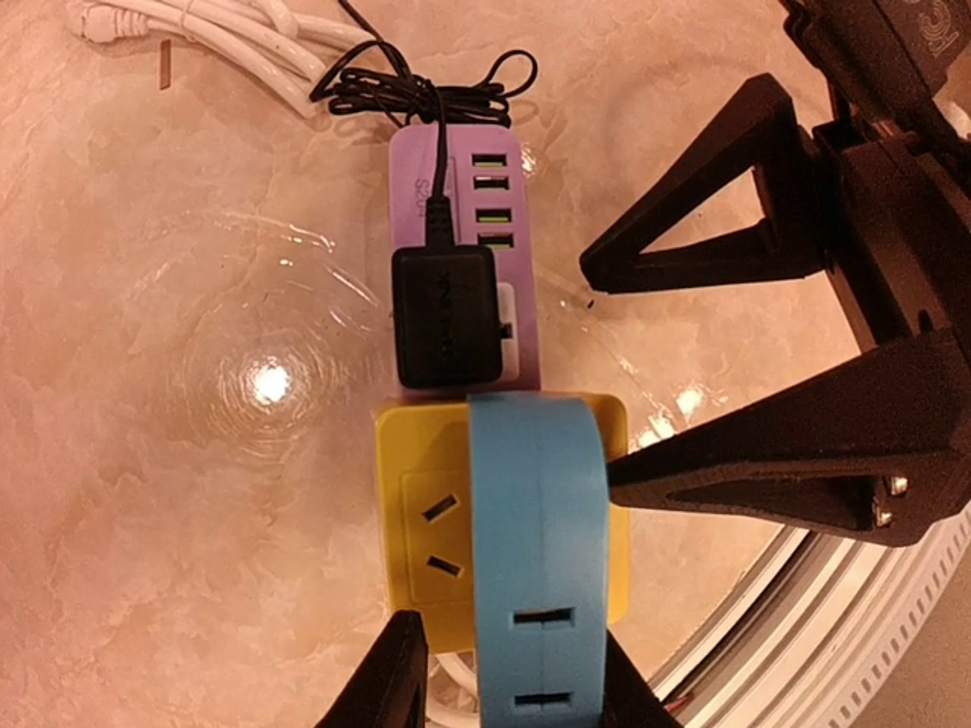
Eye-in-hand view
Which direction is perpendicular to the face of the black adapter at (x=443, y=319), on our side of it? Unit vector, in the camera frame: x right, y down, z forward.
[0.12, 0.00, -0.99]
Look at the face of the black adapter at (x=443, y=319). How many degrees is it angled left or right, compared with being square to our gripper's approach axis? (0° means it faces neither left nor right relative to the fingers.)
8° right
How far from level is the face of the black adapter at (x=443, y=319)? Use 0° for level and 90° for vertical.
5°
